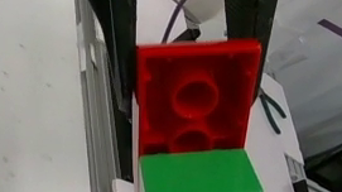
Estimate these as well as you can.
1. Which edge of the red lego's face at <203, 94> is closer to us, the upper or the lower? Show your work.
Normal (right, down, forward): x=0.16, y=0.46, z=-0.87
Result: upper
